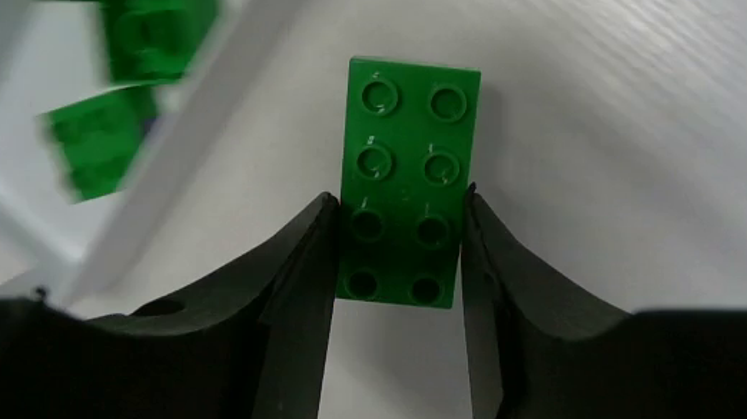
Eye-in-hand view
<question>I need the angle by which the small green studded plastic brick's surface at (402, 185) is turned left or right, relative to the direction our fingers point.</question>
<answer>1° left</answer>
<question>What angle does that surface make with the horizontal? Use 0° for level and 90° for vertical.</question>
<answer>10°</answer>
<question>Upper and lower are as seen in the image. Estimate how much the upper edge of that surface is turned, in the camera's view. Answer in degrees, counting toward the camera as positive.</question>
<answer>12</answer>
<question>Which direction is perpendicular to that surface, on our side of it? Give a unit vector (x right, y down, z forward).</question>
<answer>[-0.10, 0.26, -0.96]</answer>
